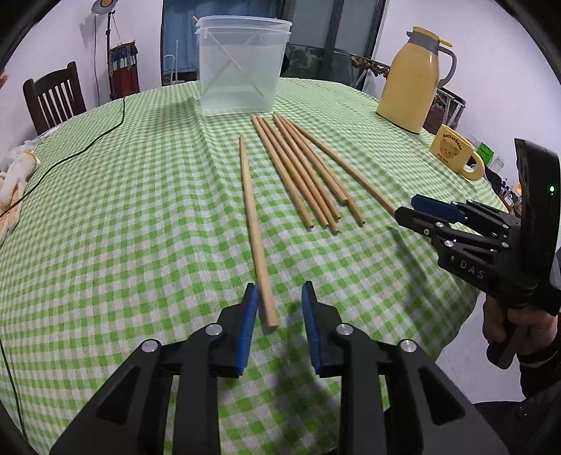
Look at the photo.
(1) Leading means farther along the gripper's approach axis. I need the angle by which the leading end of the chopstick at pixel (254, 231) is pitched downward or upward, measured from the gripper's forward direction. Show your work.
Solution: Ends: upper (240, 135); lower (272, 327)
Axis, lower to upper (right, down, forward): [-0.20, -0.74, 0.64]
Fingers: [-0.02, -0.23, 0.97]
Result: 36 degrees upward.
